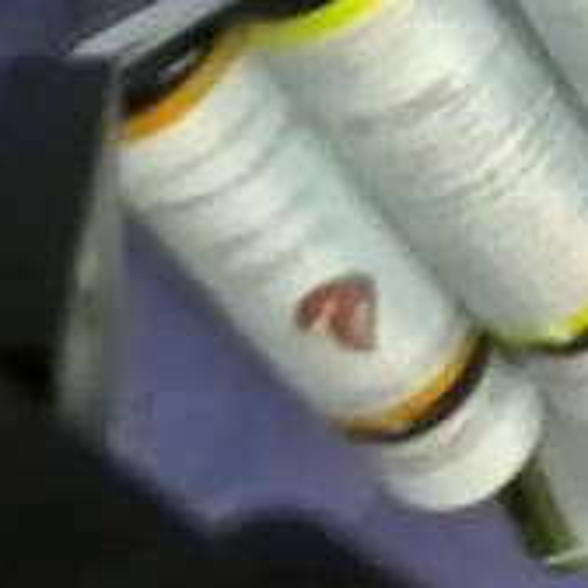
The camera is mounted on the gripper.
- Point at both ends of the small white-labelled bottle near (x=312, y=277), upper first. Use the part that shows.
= (x=130, y=67) and (x=498, y=491)
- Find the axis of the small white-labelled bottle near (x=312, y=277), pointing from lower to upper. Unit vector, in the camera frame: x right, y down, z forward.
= x=-0.49, y=-0.55, z=-0.68
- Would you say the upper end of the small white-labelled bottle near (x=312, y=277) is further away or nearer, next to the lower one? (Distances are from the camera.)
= nearer
